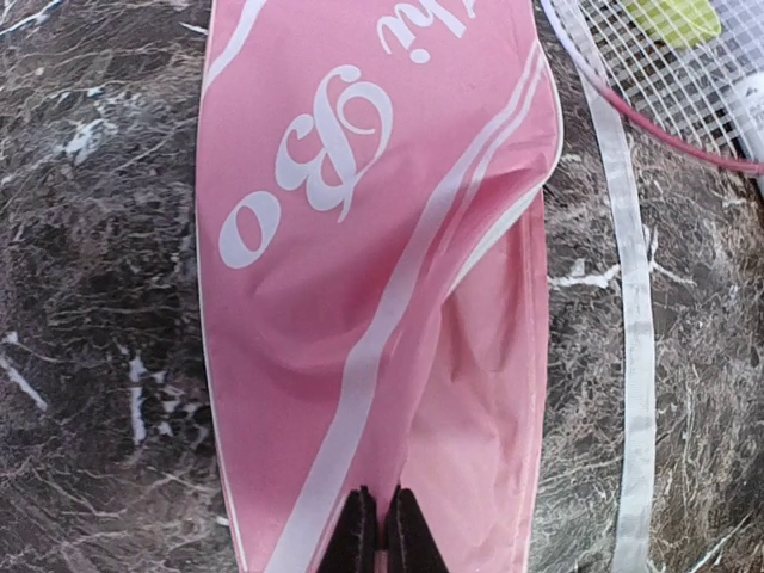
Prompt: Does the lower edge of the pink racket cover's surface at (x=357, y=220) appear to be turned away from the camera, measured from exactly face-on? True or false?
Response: false

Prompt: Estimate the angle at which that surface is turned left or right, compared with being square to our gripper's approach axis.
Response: 10° right

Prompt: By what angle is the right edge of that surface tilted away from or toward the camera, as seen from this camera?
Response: 6° away

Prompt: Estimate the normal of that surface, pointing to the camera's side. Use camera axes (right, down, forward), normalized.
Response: x=0.15, y=-0.21, z=-0.96

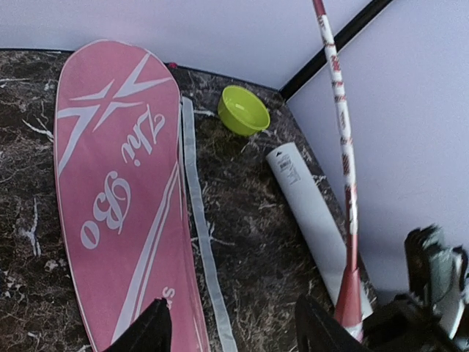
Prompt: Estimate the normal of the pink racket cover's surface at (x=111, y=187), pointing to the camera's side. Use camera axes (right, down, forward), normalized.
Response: x=0.55, y=-0.49, z=-0.68

